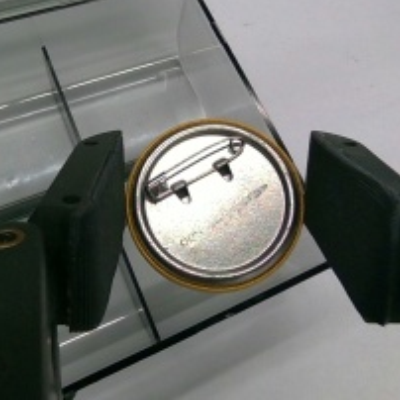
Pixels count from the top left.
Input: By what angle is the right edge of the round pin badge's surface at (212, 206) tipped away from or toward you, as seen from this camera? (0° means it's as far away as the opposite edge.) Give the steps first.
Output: Normal (right, down, forward): (0.10, -0.08, -0.99)
Result: Away from me by 8°
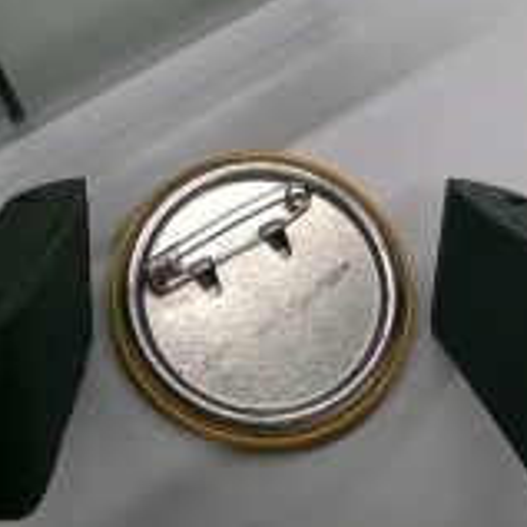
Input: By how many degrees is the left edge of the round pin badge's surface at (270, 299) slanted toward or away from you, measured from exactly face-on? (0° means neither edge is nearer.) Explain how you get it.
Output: Normal (right, down, forward): (0.10, -0.28, -0.95)
Result: Toward me by 6°
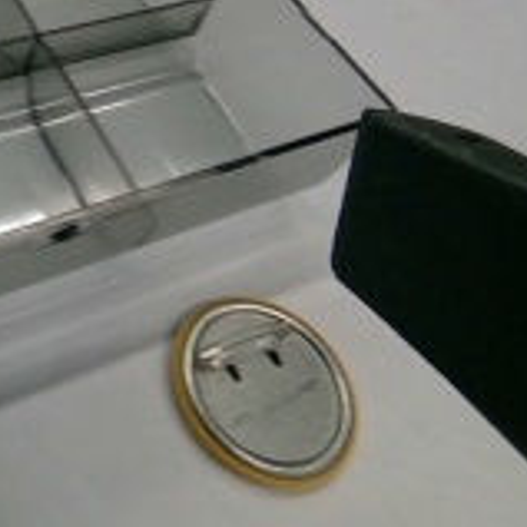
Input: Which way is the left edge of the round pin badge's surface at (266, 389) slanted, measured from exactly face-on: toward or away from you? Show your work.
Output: Normal (right, down, forward): (0.48, -0.46, -0.75)
Result: Toward me
